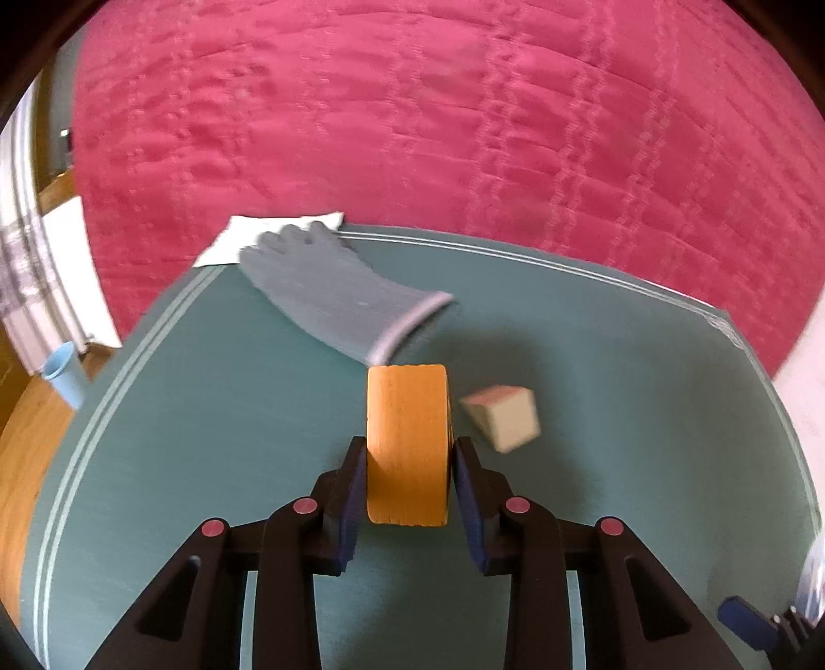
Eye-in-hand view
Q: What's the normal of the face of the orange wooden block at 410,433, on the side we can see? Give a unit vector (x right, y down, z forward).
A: (-0.13, -0.30, -0.95)
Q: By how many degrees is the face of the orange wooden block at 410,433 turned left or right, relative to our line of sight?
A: 8 deg left
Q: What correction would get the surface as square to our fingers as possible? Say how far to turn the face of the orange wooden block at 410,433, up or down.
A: Turn it 28 deg down
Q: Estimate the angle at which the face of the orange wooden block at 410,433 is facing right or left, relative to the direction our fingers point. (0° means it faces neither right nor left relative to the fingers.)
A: 9 deg left
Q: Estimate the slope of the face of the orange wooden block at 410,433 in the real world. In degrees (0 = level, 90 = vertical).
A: 34 deg
